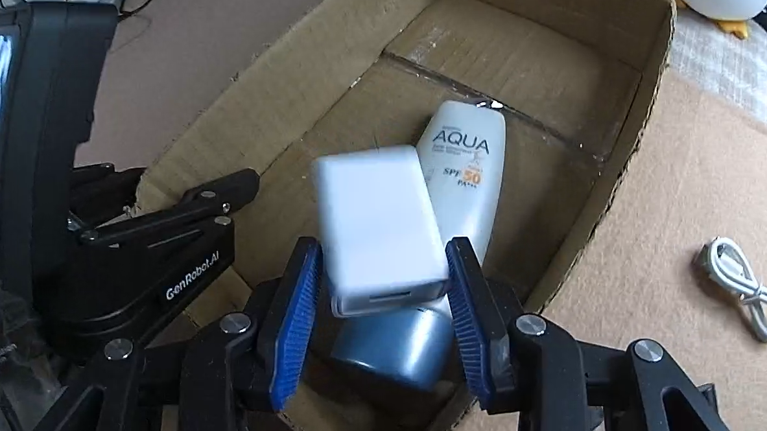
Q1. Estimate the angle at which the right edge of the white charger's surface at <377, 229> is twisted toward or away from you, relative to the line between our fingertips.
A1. 5° away

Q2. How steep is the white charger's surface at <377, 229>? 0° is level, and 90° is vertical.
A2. 16°

